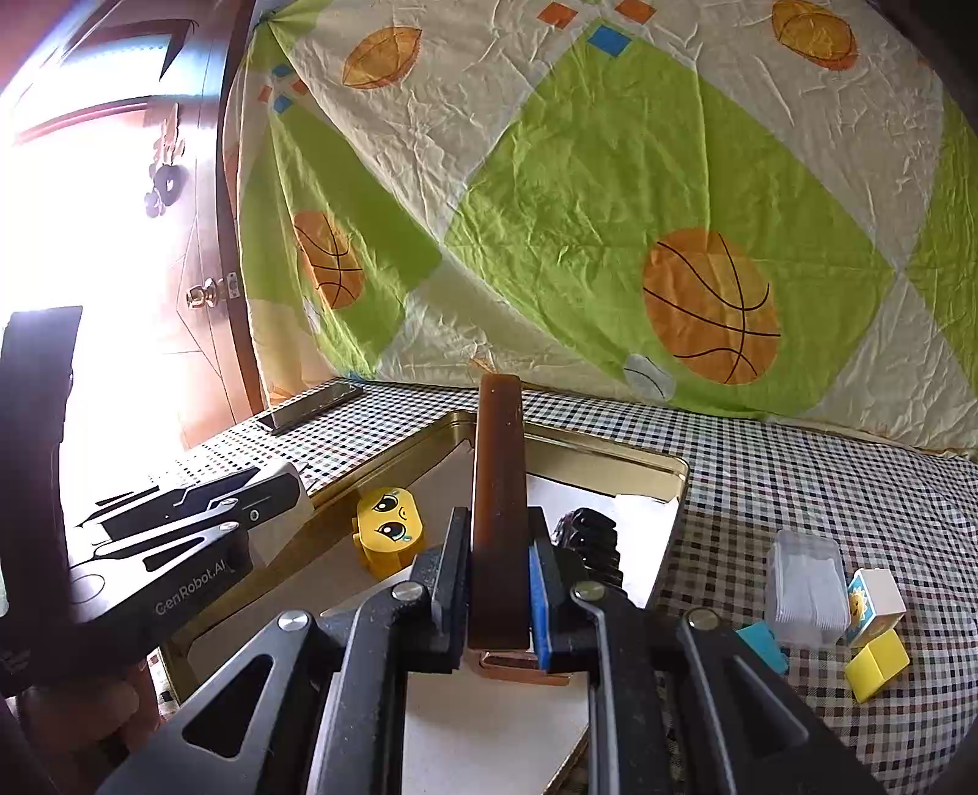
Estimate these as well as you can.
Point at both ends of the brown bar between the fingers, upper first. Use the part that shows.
(500, 373) and (497, 649)

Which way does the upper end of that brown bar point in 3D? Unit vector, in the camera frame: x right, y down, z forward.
(0.03, -0.75, 0.66)

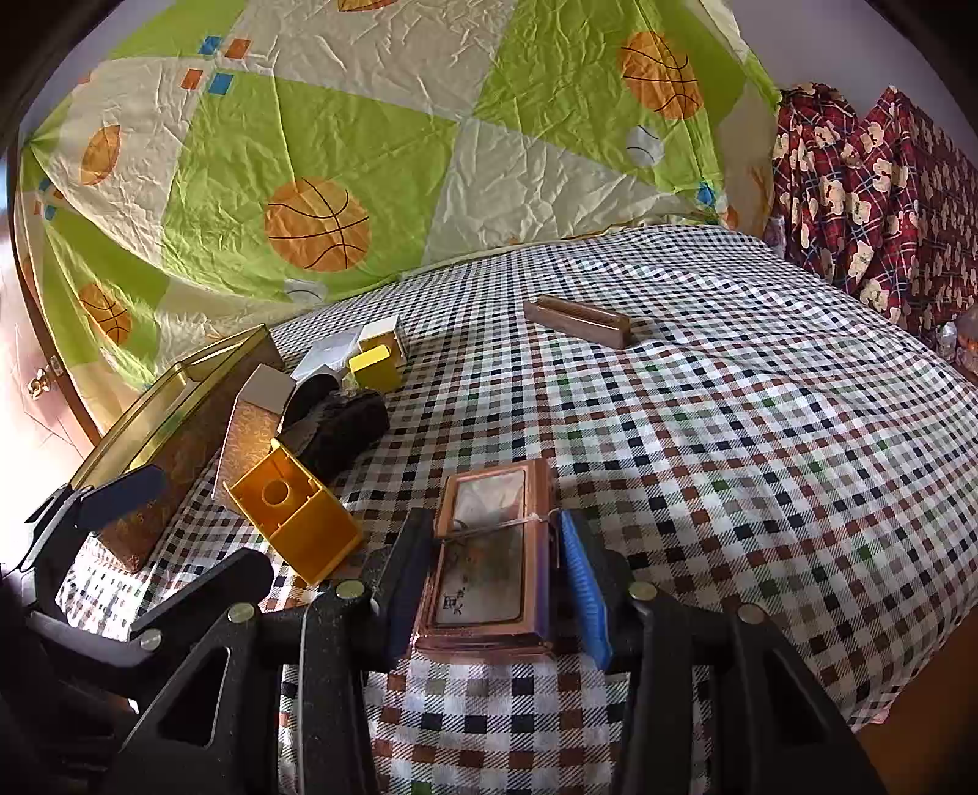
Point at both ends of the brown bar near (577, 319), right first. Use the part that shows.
(630, 336) and (523, 304)

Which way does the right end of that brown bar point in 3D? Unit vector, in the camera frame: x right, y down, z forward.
(0.55, 0.35, -0.76)

